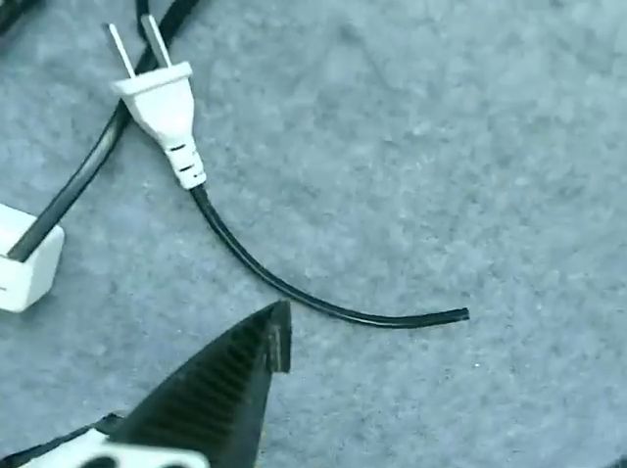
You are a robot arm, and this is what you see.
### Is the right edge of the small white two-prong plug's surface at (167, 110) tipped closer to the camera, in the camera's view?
nope

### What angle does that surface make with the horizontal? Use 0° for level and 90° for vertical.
26 deg

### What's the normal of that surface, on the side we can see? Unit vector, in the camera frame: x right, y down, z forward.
x=0.46, y=0.36, z=-0.81

